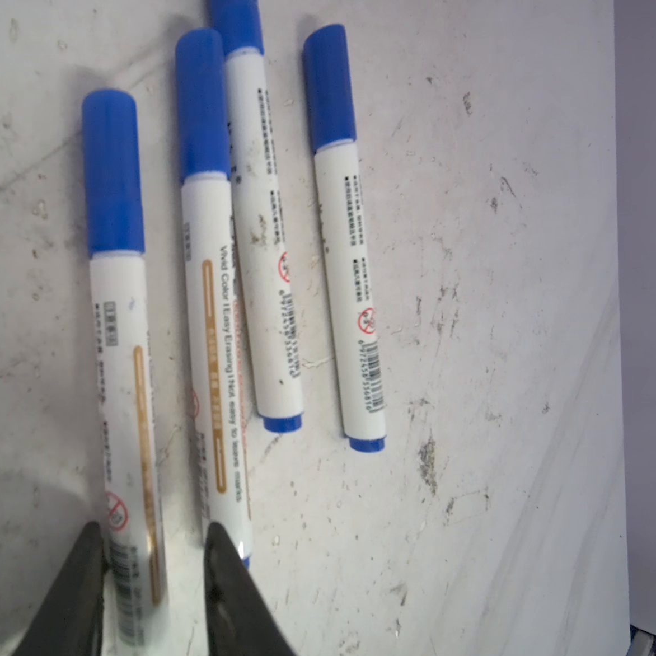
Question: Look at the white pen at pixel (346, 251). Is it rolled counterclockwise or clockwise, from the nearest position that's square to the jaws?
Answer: CCW.

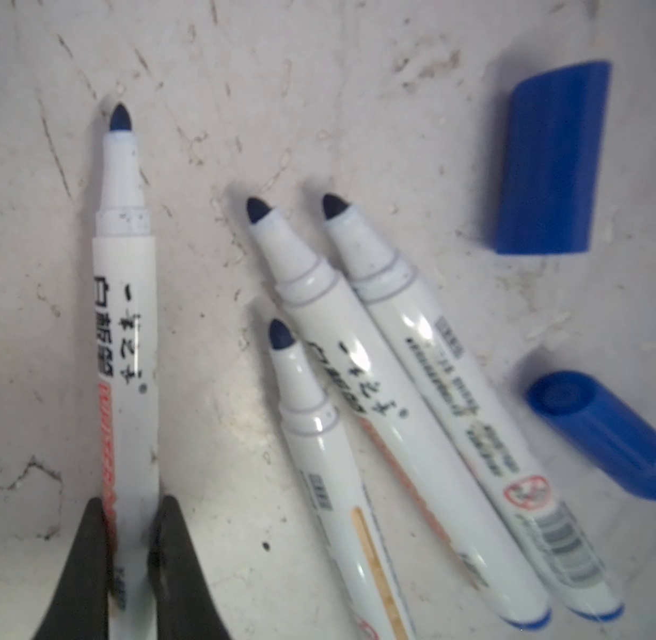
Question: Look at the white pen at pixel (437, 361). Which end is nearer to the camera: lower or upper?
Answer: Upper.

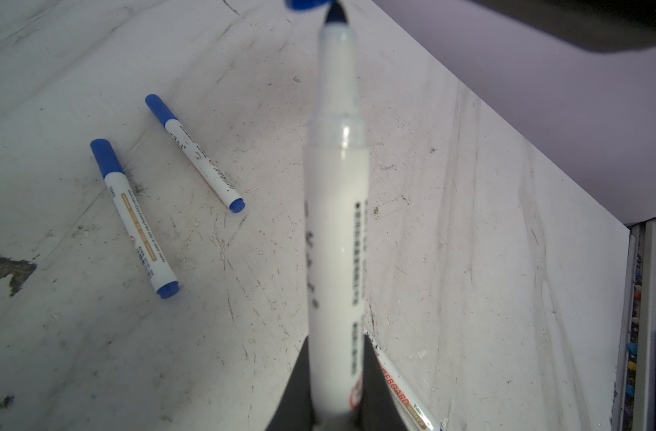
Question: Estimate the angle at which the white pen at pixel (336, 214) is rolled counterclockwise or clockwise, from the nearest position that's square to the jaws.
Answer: 0°.

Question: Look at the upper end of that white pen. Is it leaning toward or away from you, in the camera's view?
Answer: Toward.

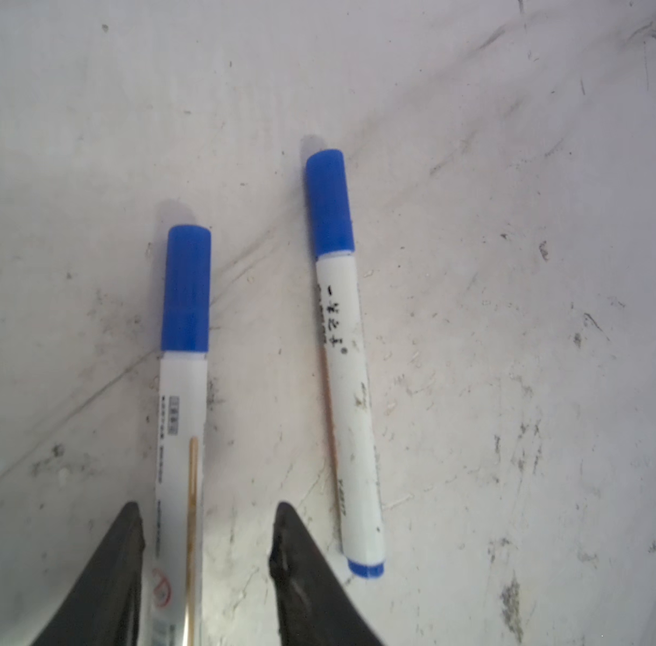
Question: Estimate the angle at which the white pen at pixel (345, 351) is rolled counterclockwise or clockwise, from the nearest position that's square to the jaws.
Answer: CCW by 6°.

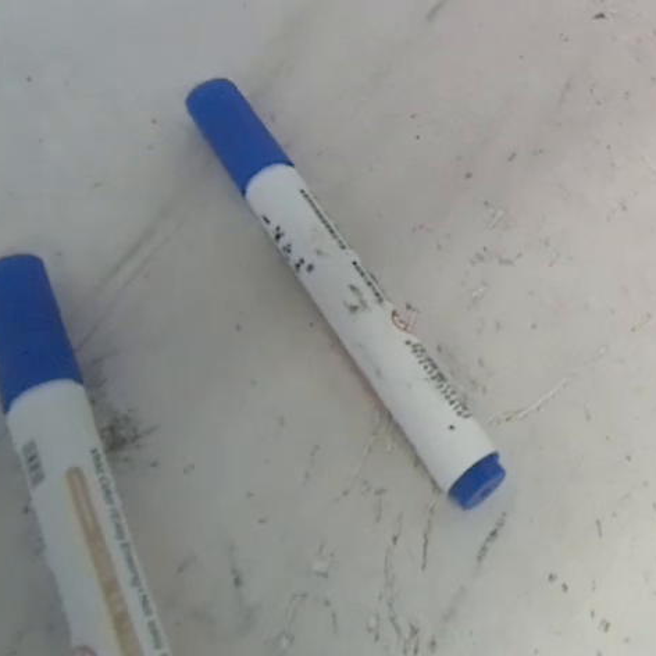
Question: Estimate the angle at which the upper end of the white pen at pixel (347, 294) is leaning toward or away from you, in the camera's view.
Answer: Away by 27°.

